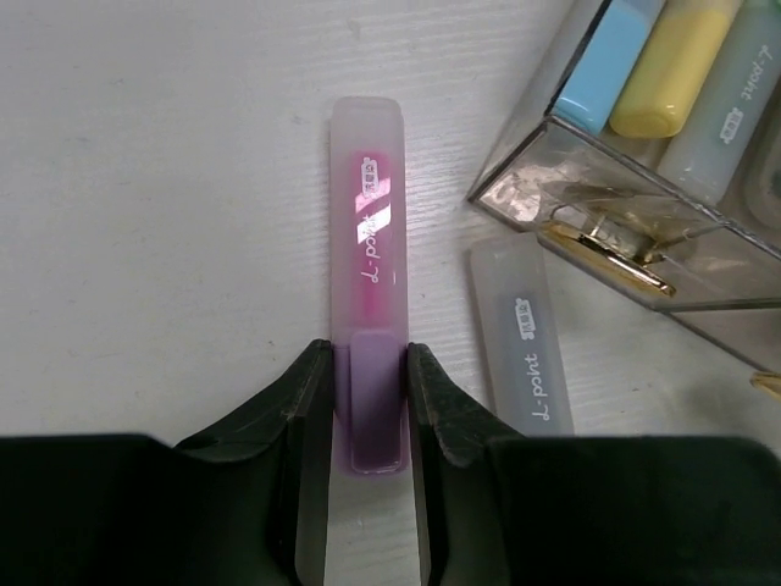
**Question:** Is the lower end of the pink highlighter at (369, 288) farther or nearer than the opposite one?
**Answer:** nearer

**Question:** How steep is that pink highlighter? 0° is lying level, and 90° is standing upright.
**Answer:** 1°

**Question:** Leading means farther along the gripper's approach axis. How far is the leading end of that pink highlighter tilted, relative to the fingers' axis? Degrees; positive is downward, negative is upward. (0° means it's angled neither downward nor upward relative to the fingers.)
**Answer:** -33

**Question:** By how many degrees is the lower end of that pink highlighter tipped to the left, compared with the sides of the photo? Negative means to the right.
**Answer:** -1

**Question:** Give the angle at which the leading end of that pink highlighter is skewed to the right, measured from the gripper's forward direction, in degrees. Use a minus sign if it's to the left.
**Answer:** -1

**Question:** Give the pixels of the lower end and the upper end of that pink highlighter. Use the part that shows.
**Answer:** (371, 475) and (367, 98)

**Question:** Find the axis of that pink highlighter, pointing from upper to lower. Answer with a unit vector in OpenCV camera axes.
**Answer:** (0.01, 0.99, -0.11)

